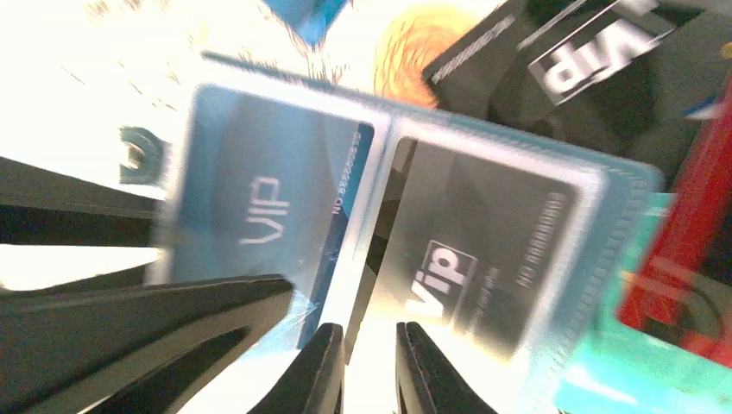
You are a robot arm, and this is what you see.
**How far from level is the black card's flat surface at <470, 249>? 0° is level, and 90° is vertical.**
8 deg

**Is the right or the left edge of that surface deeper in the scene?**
The left edge

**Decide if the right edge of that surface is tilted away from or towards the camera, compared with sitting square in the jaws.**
Towards the camera

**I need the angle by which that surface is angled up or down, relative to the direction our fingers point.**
20 deg up

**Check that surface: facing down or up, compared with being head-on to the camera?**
Down

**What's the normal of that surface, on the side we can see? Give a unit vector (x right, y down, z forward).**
[-0.48, 0.08, -0.87]

